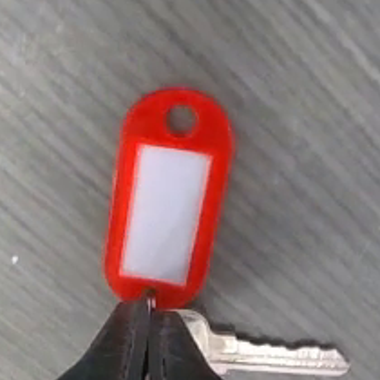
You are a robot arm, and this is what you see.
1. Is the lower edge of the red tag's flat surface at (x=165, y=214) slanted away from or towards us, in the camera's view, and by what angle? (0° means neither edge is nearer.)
26 deg away from us
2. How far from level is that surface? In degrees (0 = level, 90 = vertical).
2 deg
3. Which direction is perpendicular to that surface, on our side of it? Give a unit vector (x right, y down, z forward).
(0.02, 0.41, -0.91)
